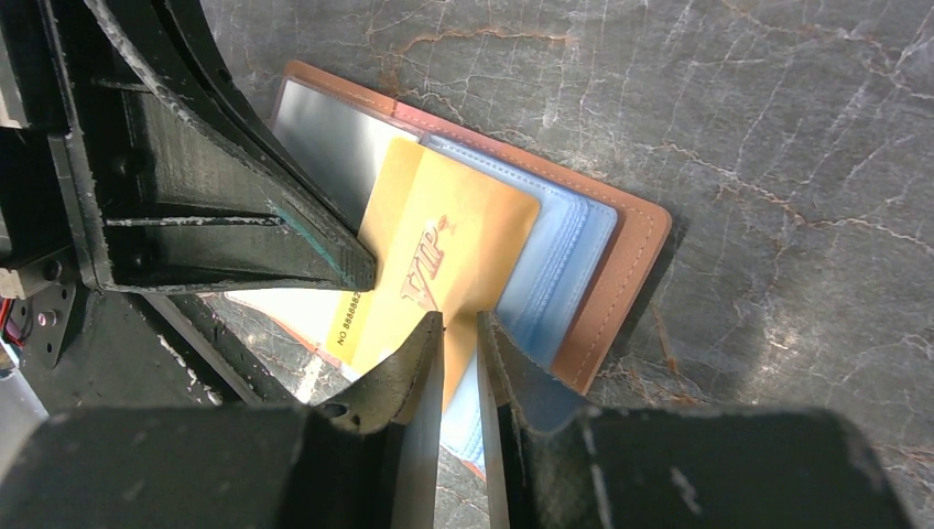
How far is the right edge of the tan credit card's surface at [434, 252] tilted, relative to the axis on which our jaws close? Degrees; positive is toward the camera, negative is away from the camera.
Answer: 25
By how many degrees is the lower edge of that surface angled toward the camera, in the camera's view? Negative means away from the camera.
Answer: -3
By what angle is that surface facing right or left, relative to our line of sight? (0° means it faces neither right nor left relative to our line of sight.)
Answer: 29 deg left
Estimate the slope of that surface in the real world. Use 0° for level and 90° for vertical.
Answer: 4 deg
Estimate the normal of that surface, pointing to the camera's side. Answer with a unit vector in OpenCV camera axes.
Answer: (-0.42, 0.07, -0.91)
